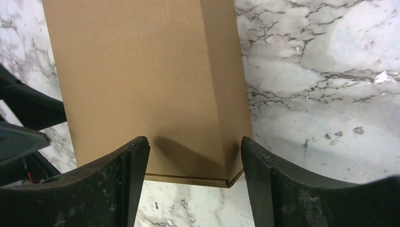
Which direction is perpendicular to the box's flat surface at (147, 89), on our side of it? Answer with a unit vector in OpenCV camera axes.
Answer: [-0.49, 0.15, -0.86]
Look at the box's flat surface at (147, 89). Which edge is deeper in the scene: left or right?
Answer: left
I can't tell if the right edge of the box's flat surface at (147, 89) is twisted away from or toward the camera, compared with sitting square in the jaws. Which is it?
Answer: toward
